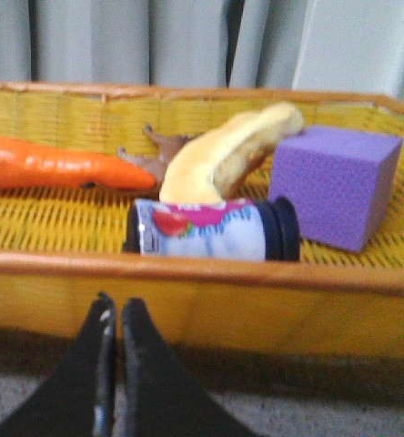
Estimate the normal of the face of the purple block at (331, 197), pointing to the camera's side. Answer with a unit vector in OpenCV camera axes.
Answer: x=-0.46, y=0.34, z=-0.82
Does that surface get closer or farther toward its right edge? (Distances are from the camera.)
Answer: closer
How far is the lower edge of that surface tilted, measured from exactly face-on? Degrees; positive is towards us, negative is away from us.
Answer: -18
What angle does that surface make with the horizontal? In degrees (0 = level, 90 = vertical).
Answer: 85 degrees
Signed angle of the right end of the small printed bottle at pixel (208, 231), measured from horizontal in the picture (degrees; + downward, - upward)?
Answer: 2
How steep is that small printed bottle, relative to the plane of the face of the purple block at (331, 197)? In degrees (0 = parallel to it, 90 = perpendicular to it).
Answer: 41 degrees
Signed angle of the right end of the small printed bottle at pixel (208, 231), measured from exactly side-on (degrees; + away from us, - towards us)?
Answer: 17
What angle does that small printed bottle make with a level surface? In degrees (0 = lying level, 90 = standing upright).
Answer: 3 degrees
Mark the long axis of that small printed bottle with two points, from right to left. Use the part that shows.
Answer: (300, 234) and (123, 228)
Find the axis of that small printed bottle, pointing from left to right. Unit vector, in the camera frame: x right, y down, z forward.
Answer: x=0.96, y=0.03, z=0.27
